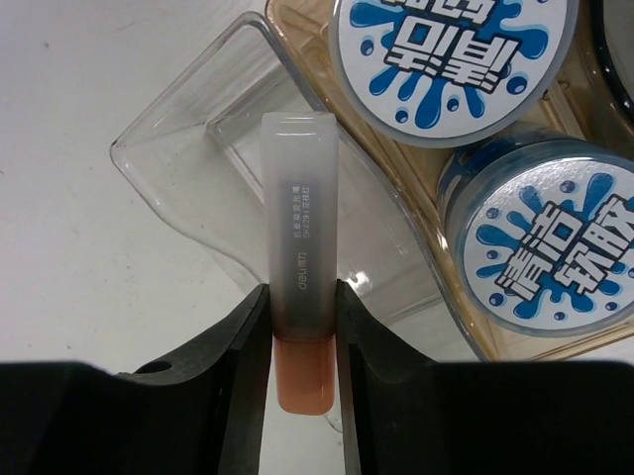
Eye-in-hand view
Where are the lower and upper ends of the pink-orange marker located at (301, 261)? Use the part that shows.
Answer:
(303, 414) and (299, 113)
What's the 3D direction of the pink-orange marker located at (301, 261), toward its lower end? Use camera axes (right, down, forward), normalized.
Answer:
[0.00, 0.93, 0.37]
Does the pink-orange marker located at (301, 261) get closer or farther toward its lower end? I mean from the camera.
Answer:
farther
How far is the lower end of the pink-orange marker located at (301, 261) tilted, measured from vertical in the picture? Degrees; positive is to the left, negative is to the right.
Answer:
-1
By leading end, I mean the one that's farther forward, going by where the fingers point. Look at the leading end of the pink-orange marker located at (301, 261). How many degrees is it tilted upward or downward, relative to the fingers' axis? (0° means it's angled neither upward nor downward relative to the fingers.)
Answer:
up by 62 deg
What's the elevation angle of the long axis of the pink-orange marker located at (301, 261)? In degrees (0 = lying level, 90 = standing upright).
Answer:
1 deg
